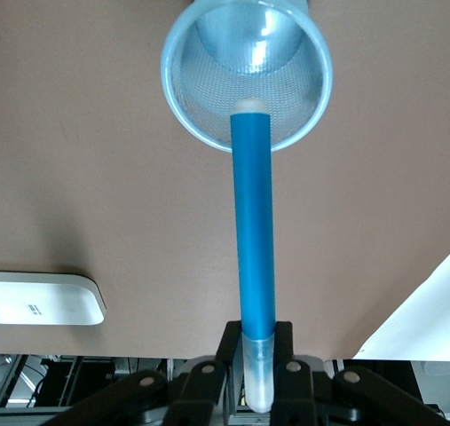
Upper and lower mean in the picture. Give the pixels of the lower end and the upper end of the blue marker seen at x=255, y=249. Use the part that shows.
x=260, y=412 and x=251, y=99

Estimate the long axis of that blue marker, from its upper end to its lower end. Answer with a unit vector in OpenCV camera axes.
(0.05, 0.98, 0.21)

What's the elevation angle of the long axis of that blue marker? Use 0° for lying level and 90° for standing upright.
34 degrees

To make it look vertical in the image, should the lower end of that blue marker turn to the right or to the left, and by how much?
Turn it left by 2 degrees

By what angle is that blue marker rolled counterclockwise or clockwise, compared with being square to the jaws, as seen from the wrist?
0 degrees

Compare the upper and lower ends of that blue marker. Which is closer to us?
Upper

